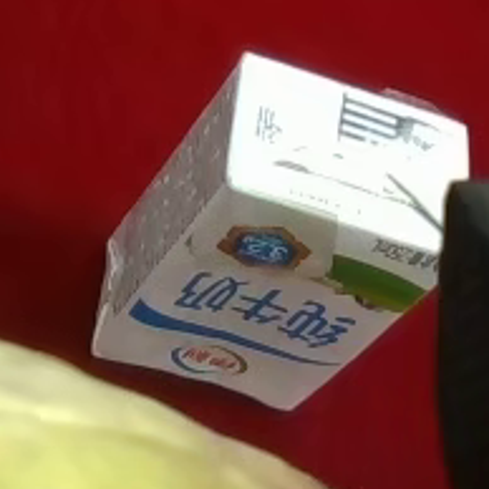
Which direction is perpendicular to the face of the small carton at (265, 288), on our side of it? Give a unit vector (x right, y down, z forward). x=-0.07, y=0.87, z=-0.49
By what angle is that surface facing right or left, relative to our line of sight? 7 deg left.
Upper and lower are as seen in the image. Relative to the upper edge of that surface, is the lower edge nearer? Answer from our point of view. Nope.
